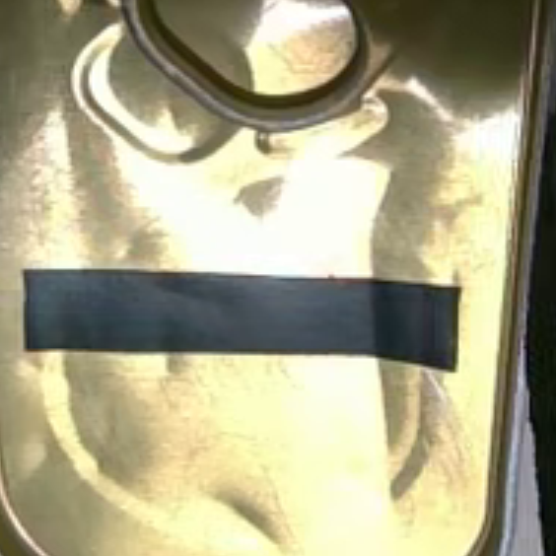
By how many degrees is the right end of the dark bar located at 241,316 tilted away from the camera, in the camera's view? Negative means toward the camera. -8
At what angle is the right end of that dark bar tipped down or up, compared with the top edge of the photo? down by 2°
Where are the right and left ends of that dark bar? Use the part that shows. 456,323 and 21,307
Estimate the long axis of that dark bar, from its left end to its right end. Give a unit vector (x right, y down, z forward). x=0.99, y=0.04, z=-0.10
